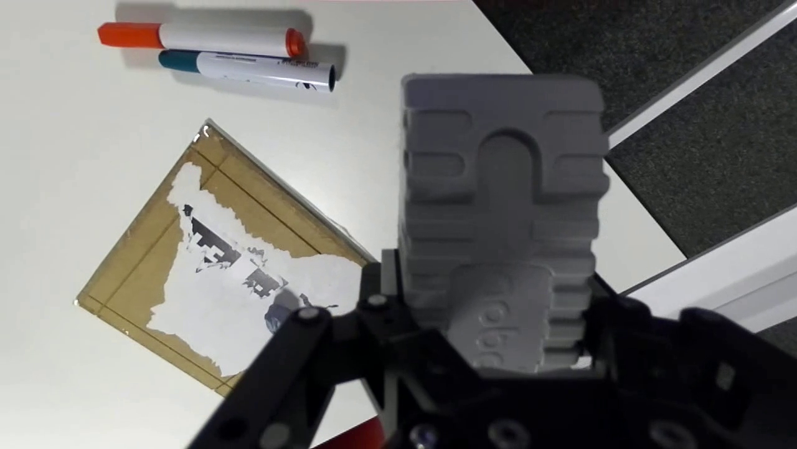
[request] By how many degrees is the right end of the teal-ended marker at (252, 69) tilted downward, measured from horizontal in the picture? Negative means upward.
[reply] 7
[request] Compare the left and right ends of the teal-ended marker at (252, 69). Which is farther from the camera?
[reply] the left end
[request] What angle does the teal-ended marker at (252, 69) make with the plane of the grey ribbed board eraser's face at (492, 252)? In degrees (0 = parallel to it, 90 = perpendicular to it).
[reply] 9°
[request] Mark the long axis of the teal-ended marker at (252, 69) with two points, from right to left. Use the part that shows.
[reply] (335, 79) and (158, 58)
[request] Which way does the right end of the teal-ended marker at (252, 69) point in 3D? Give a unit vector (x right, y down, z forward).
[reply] x=0.98, y=0.16, z=-0.11
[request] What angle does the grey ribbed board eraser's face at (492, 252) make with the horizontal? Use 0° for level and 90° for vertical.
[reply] 19°
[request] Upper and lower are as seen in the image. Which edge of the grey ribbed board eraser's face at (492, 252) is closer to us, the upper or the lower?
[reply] the upper edge
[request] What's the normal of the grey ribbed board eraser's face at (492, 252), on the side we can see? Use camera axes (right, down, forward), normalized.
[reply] x=0.01, y=0.25, z=-0.97
